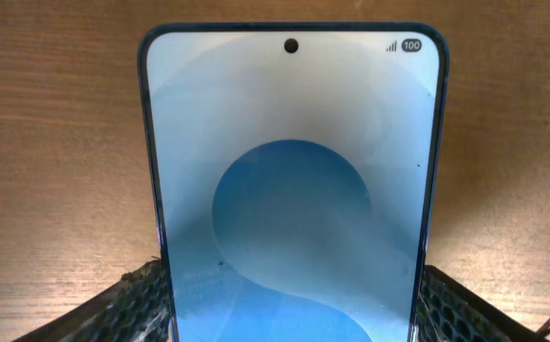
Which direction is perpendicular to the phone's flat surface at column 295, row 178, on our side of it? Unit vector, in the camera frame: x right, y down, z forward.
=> [-0.12, 0.27, -0.95]
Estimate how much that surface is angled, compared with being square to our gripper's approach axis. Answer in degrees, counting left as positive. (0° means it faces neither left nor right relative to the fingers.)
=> 2
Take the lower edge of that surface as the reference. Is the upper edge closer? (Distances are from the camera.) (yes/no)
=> yes
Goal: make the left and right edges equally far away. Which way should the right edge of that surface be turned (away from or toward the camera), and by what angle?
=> turn it away from the camera by 3°
